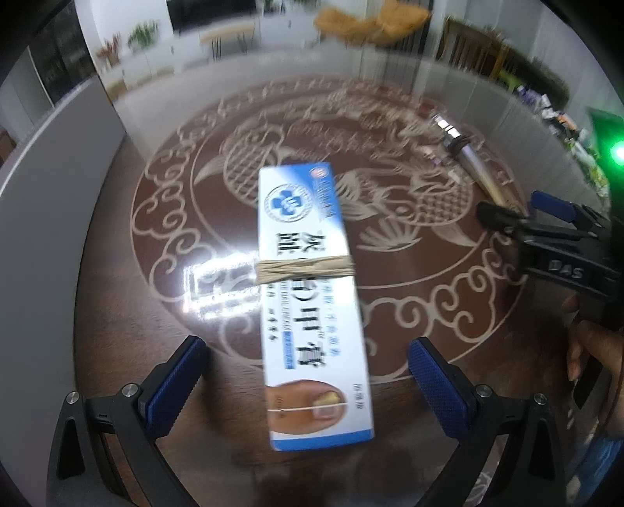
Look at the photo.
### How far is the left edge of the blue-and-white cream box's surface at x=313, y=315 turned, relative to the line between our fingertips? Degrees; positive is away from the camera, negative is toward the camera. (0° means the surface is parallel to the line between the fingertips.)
1

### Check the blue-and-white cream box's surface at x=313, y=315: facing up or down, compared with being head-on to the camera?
up

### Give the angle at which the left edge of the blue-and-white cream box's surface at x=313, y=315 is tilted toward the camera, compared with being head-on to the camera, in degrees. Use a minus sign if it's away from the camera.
2

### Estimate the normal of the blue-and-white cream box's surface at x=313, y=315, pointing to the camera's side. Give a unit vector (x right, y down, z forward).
(0.02, -0.44, -0.90)

